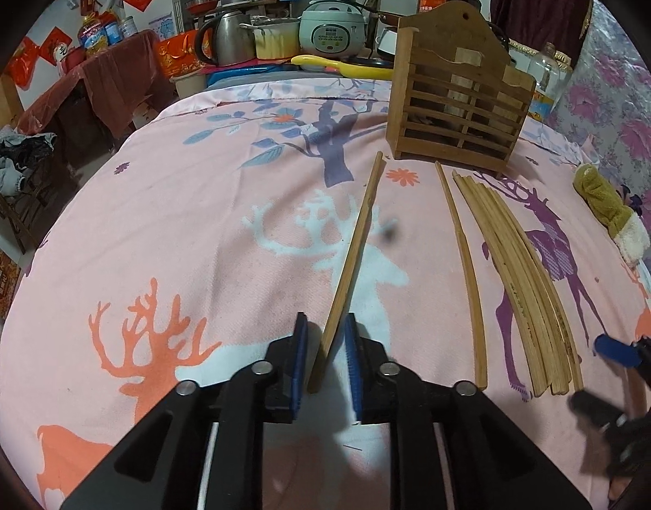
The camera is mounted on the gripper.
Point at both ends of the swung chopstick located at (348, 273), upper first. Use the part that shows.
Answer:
(382, 151) and (311, 393)
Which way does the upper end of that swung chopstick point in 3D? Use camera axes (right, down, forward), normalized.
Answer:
(0.29, -0.76, 0.59)
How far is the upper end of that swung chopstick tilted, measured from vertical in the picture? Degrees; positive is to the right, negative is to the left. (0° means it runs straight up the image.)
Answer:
16
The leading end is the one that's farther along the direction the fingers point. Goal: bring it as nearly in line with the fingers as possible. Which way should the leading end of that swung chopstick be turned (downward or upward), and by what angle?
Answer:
turn it 38 degrees downward
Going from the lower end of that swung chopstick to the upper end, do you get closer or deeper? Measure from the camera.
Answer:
deeper
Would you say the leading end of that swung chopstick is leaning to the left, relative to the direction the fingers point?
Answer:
no
